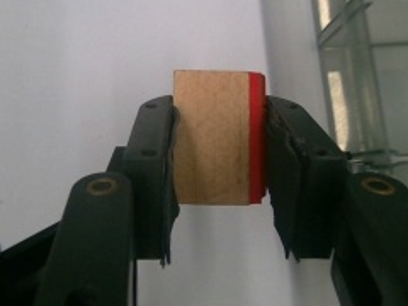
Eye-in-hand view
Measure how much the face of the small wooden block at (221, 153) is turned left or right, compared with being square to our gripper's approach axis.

0°.

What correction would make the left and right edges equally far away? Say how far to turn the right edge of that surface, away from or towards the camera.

Turn it towards the camera by 5°.

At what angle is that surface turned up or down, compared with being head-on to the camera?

Down by 6°.

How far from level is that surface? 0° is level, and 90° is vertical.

9°.

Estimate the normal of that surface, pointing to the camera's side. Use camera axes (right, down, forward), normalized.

[0.05, 0.10, -0.99]

